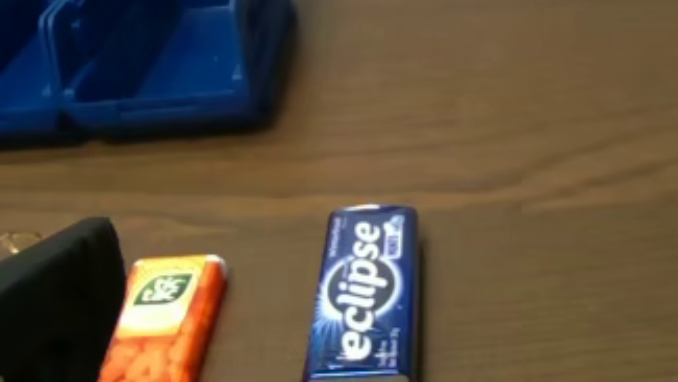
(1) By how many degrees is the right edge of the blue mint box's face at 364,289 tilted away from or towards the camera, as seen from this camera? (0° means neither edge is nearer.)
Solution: Towards the camera by 8°
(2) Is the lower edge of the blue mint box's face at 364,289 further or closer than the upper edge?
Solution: Closer
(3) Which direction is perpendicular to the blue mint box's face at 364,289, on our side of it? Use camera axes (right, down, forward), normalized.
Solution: (-0.13, -0.70, -0.70)
